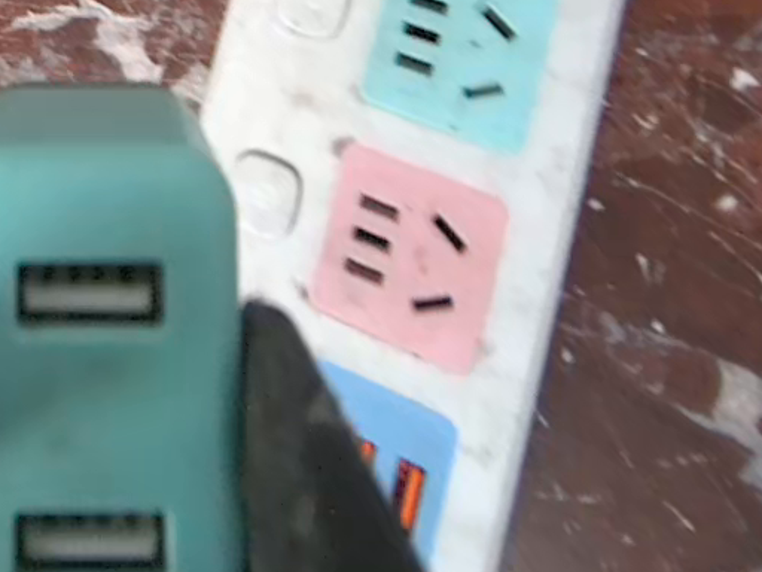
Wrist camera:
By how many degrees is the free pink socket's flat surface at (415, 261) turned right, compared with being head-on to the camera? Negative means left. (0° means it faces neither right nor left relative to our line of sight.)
-3
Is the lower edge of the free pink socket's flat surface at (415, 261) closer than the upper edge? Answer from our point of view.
No
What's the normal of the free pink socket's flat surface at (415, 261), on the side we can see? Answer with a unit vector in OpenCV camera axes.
(-0.09, 0.21, -0.97)
